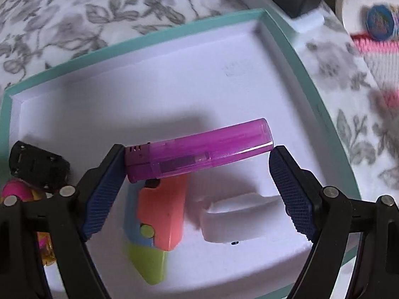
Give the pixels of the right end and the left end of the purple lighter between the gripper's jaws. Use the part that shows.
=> (270,132) and (125,166)
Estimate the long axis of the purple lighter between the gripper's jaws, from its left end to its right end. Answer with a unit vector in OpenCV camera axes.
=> x=0.97, y=-0.23, z=0.06
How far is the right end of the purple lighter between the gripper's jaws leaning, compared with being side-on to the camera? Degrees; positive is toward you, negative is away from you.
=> -3
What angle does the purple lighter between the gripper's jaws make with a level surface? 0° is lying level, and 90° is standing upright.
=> 3 deg
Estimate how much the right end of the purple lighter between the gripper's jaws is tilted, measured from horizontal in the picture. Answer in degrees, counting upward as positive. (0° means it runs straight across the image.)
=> 13
